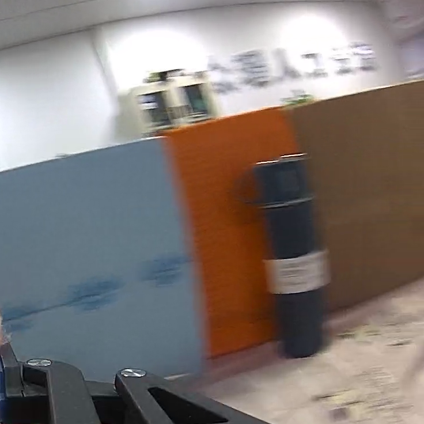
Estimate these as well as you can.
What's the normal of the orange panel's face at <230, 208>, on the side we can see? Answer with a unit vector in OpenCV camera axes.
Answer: [0.32, 0.03, -0.95]
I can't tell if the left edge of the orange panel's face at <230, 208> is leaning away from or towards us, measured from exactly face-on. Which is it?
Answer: towards us
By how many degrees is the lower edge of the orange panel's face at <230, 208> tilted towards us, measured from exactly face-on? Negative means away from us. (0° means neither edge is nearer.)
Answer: -1
